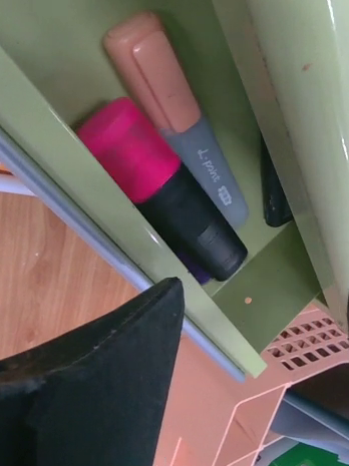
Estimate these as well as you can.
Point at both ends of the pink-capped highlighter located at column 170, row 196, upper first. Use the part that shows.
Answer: column 100, row 110 and column 233, row 274
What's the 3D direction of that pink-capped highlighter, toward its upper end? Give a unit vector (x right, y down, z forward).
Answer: x=-0.53, y=-0.62, z=-0.57
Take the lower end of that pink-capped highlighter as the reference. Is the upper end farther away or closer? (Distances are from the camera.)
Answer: Closer
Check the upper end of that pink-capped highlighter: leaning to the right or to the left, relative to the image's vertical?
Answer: To the left
